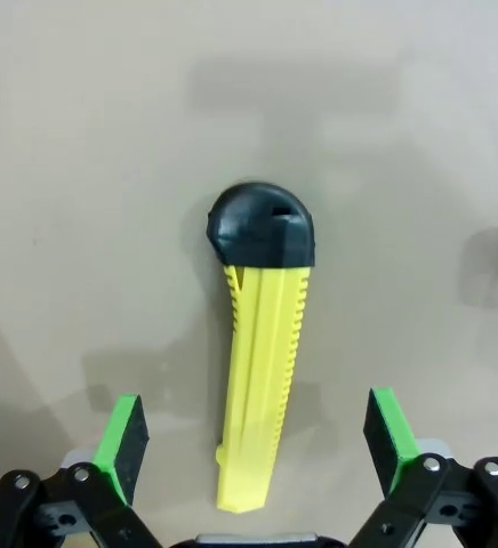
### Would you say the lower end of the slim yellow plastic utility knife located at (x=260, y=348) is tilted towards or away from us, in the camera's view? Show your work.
Ends: lower (x=247, y=513); upper (x=272, y=183)
Axis, upper to lower (right, down, forward): x=-0.06, y=0.96, z=0.26
Result: away from us

